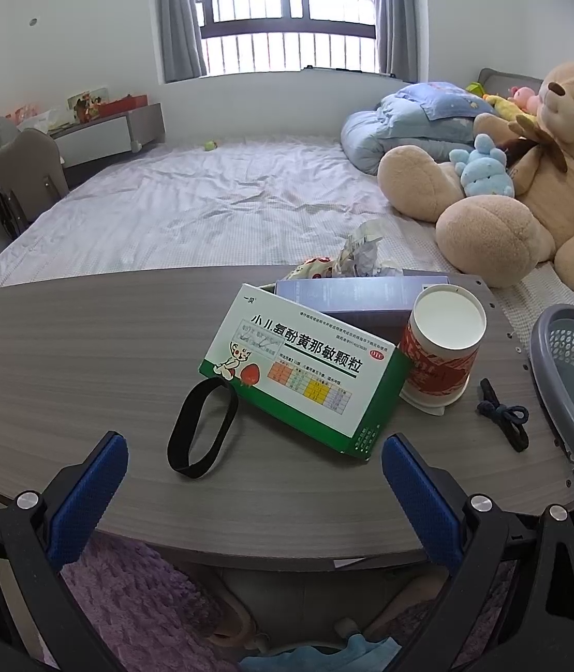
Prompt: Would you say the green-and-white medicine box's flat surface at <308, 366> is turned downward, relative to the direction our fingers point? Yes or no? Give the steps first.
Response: Normal (right, down, forward): [-0.27, -0.26, -0.93]
Fingers: [-0.11, -0.23, 0.97]
Result: No.

